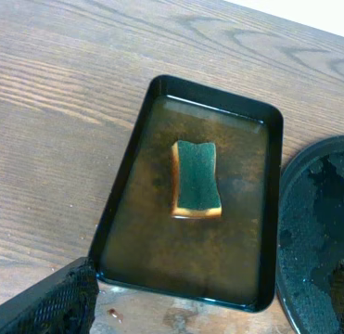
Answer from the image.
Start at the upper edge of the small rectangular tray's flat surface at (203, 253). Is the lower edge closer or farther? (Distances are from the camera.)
closer
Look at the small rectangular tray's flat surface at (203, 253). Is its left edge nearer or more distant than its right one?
nearer
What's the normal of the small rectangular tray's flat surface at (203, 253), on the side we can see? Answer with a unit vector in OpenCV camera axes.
x=0.11, y=-0.46, z=-0.88
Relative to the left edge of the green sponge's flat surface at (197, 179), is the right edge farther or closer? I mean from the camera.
farther
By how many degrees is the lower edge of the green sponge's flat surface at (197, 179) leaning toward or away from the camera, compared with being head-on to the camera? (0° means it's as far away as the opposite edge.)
27 degrees toward
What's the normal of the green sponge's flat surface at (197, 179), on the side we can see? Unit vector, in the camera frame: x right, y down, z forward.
x=0.09, y=-0.48, z=-0.87
